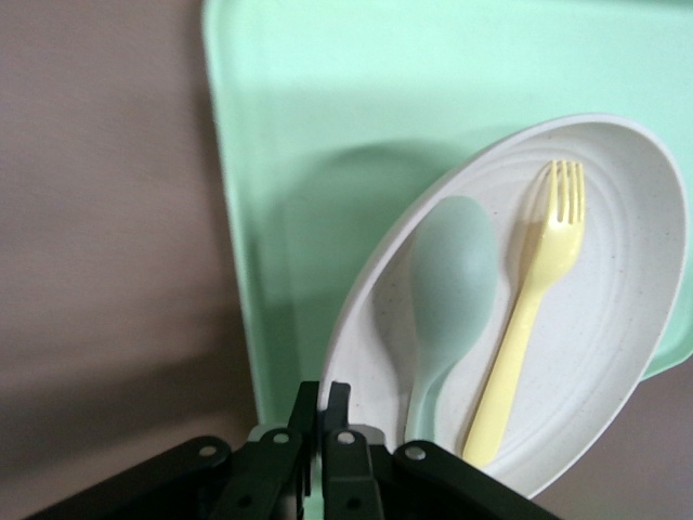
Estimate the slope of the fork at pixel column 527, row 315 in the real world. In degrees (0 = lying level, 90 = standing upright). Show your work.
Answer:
Ends: lower column 471, row 464; upper column 584, row 163
Axis, upper to lower (right, down, forward): (-0.19, 0.93, 0.32)
Up: (0.43, 0.23, -0.88)
Result: 8 degrees
